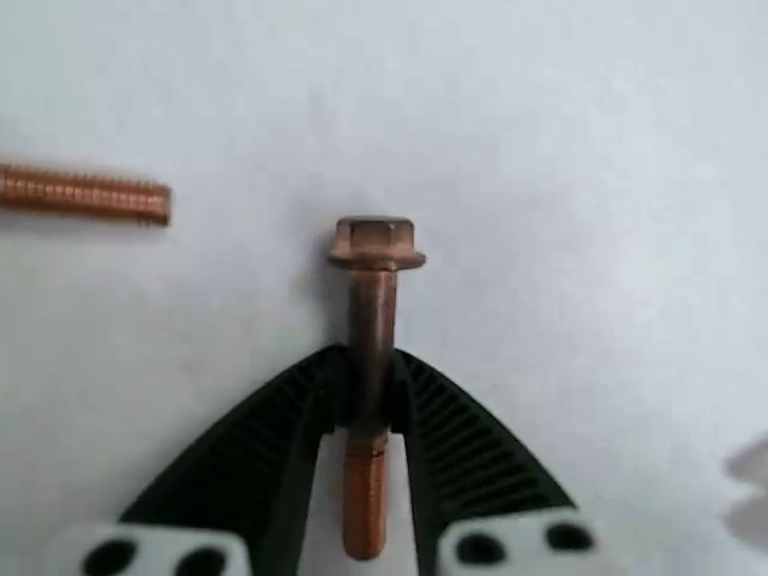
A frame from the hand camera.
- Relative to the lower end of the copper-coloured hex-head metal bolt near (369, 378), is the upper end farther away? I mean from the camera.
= No
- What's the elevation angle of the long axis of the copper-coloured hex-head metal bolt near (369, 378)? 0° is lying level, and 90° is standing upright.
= 5 degrees
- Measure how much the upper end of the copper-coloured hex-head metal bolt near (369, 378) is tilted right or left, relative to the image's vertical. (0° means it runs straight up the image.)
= 3 degrees right
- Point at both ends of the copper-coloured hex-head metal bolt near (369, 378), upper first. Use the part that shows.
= (376, 217) and (361, 558)
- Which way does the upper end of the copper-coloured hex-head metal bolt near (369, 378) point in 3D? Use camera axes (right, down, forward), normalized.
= [0.05, -0.98, -0.18]
